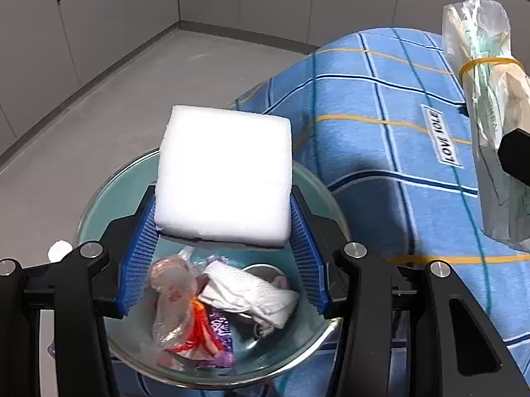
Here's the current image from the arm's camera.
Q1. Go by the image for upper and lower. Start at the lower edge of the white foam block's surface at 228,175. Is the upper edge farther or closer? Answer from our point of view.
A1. Farther.

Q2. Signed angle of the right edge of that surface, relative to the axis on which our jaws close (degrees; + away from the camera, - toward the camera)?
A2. -1

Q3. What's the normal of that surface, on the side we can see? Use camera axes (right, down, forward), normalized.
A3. [0.13, -0.32, -0.94]

